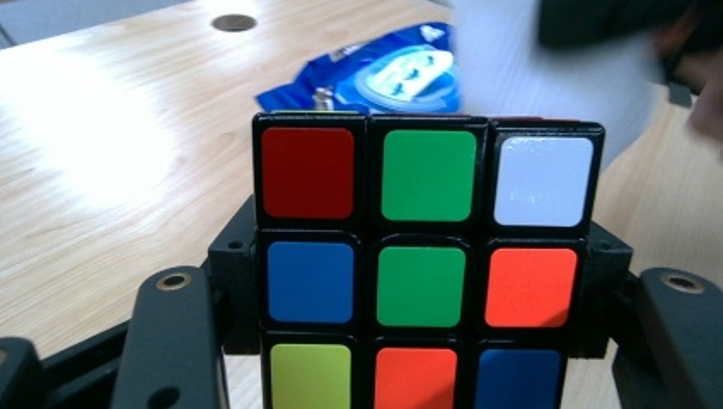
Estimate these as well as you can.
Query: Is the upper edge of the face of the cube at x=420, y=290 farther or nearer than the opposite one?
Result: nearer
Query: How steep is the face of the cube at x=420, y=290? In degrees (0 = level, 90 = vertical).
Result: 53°
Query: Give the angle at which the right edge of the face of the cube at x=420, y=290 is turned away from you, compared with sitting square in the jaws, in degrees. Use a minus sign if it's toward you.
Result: -3
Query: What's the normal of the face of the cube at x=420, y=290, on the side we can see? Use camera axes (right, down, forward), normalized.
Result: (-0.06, 0.17, -0.98)
